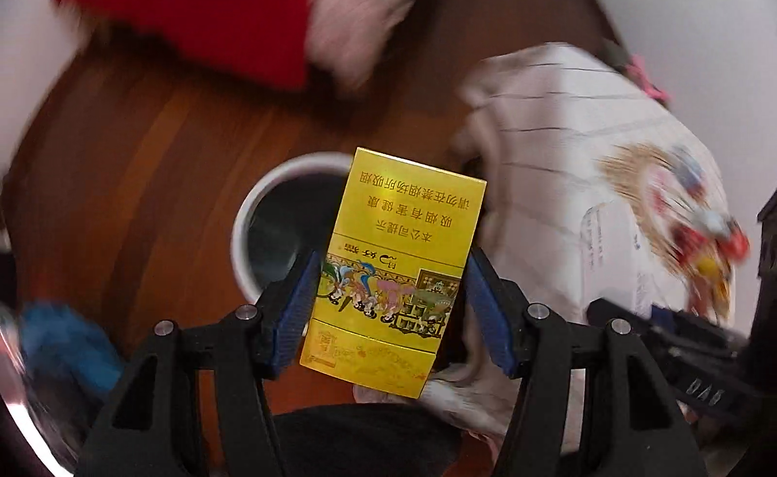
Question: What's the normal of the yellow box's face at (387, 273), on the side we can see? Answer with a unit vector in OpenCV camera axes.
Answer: [-0.14, -0.01, -0.99]

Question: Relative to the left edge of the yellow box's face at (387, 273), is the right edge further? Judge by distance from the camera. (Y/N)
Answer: N

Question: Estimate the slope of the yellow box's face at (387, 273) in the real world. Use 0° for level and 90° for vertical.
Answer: 21°

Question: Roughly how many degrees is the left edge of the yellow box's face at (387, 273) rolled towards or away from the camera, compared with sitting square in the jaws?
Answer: Away by 8°

